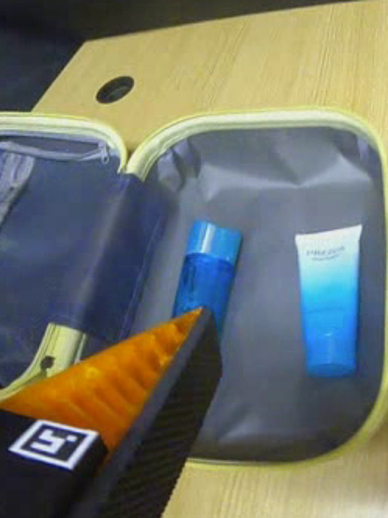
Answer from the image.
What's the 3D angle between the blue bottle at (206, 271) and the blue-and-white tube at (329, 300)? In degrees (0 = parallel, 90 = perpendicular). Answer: 9 degrees
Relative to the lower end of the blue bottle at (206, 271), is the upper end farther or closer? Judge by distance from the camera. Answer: farther
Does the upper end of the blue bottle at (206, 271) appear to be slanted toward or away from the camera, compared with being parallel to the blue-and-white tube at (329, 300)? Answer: toward
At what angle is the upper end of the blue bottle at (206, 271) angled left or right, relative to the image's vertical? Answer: right by 15 degrees
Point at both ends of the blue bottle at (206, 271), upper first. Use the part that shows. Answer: (219, 222) and (193, 320)
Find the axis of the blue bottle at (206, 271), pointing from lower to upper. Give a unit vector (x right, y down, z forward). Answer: (0.24, -0.90, 0.37)
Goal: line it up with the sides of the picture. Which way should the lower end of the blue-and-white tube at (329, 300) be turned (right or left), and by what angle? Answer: 0 degrees
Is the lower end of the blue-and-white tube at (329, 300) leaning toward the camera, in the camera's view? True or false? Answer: true
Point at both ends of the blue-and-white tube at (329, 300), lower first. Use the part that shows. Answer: (329, 376) and (330, 223)
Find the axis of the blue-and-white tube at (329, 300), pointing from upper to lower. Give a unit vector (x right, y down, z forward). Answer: (-0.18, 0.85, -0.50)
